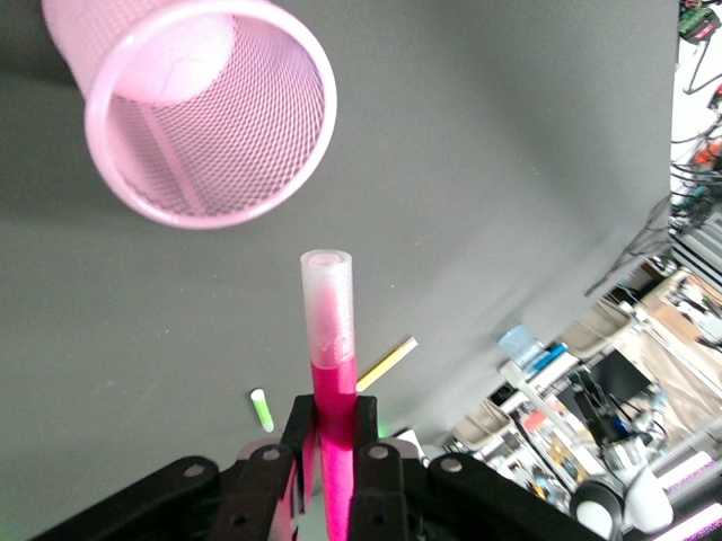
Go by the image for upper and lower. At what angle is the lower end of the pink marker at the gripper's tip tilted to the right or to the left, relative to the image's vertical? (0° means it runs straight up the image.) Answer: 3° to the right.
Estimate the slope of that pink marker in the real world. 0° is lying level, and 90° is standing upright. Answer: 30°.
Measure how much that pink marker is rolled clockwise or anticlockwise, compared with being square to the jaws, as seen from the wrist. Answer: 0°.
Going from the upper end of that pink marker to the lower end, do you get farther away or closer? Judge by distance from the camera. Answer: Farther away.
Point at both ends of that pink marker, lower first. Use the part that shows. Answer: (341, 540) and (327, 250)
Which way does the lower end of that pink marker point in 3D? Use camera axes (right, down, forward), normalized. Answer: [0.02, 0.95, 0.32]
